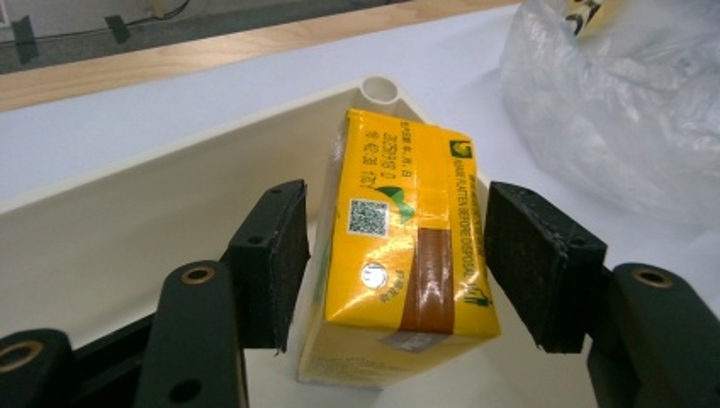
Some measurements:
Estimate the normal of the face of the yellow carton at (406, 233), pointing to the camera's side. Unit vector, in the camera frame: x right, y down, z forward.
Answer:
[0.16, -0.50, -0.85]
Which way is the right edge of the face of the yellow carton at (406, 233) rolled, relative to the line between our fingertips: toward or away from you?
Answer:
Away.
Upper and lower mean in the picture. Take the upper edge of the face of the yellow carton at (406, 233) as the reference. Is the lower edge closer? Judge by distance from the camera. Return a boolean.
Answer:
True
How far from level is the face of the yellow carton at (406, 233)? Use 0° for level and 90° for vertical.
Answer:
1°.
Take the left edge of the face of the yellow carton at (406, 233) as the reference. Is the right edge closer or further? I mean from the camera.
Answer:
Further.
